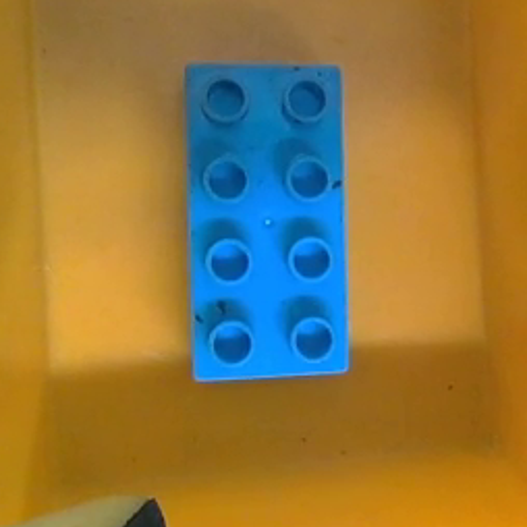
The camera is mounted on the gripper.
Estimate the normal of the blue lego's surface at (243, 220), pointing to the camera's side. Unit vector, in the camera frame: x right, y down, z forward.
(0.02, 0.06, -1.00)
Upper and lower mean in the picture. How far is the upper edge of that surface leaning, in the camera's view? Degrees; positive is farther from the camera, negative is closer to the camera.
0
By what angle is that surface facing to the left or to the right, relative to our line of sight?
0°.
